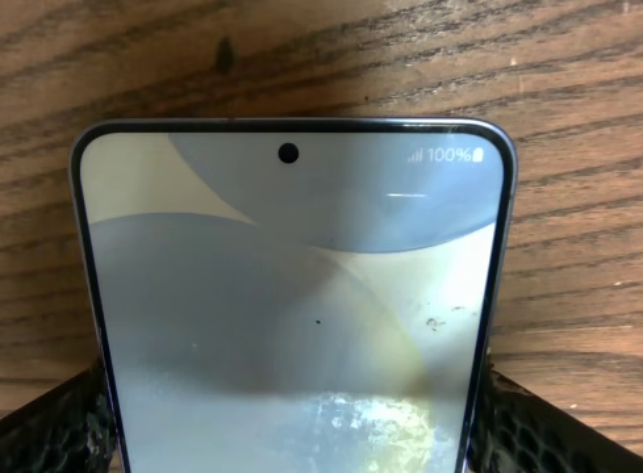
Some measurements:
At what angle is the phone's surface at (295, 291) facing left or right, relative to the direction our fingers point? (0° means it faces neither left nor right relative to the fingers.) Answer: 1° left.
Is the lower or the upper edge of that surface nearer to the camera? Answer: The upper edge.
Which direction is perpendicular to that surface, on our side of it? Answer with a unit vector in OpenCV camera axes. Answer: (0.04, 0.32, -0.95)
